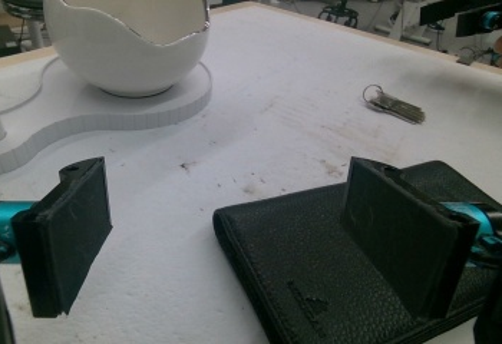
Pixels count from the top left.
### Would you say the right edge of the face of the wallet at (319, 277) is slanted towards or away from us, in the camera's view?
away

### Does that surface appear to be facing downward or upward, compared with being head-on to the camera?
up

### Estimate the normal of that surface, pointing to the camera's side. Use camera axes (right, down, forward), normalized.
(0.20, -0.74, -0.64)

